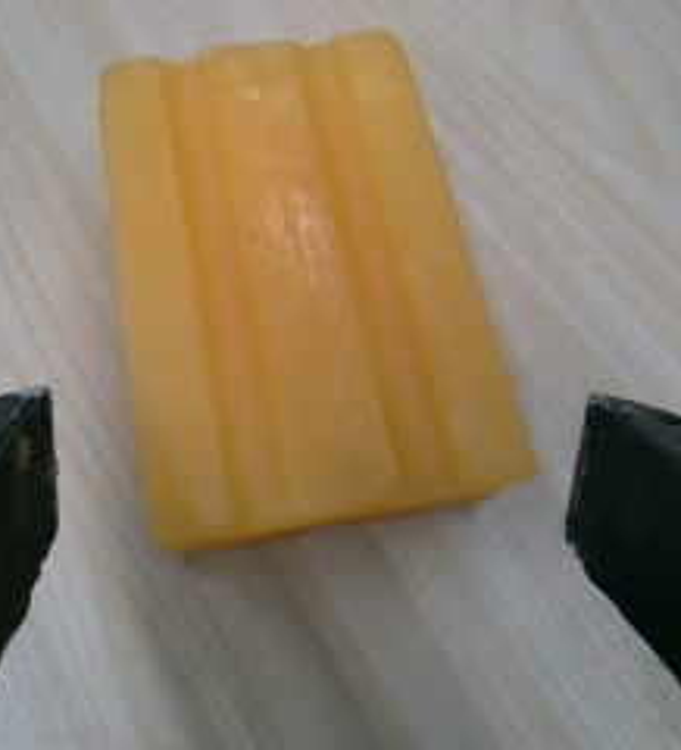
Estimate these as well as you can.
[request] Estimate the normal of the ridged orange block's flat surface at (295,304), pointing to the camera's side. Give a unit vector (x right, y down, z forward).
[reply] [0.15, -0.31, -0.94]
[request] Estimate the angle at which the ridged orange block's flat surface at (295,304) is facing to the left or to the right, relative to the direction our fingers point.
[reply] 1° right
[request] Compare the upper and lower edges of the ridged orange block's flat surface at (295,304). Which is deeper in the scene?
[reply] Upper
